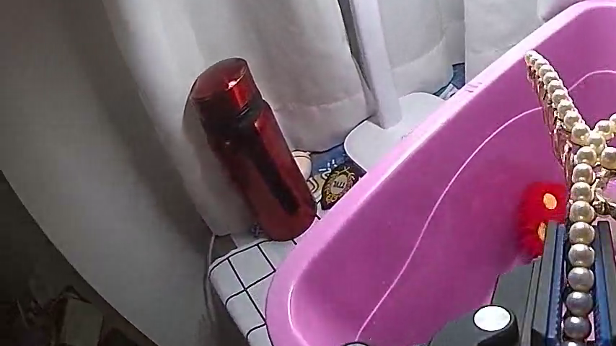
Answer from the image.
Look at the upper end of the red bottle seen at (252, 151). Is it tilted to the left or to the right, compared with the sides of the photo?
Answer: Left
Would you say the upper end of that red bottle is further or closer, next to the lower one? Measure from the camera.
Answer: Closer
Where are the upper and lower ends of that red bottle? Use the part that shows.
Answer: (211, 66) and (302, 233)
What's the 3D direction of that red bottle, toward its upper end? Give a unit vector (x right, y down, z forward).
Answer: (-0.41, -0.73, -0.54)
